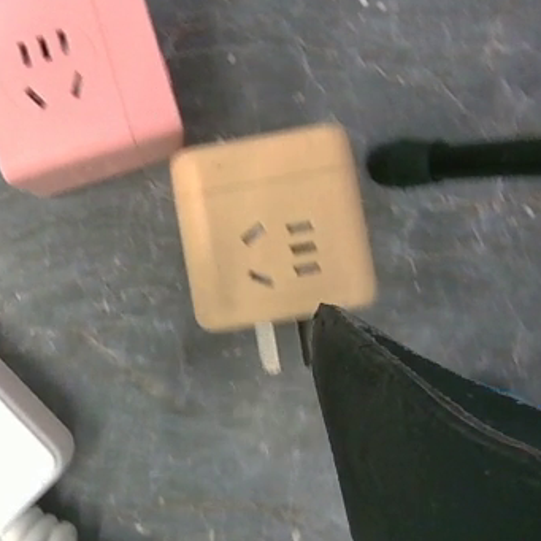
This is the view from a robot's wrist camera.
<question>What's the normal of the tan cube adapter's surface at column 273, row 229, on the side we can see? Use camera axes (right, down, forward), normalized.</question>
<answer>[0.13, 0.02, -0.99]</answer>
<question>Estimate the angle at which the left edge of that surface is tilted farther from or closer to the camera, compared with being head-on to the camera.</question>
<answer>8 deg closer</answer>
